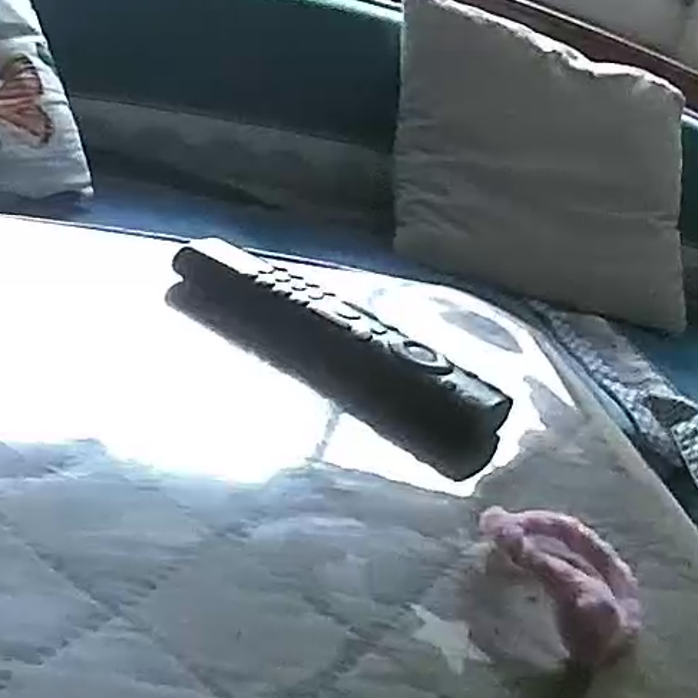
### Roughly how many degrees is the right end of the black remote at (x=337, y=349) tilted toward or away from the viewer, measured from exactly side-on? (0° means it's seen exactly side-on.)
25° toward the viewer

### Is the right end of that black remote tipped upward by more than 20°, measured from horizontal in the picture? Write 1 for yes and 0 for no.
0

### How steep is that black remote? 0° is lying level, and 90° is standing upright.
2°

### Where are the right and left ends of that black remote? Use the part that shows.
(x=493, y=451) and (x=175, y=255)

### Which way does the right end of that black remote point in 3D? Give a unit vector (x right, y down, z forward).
(0.79, 0.46, -0.41)

